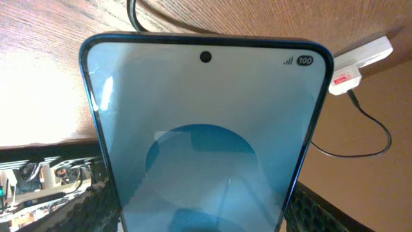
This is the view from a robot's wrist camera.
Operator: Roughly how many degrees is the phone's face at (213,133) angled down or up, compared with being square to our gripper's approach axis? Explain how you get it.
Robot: Normal (right, down, forward): x=-0.03, y=0.43, z=-0.90
Fingers: x=0.01, y=-0.44, z=0.90
Result: 0°
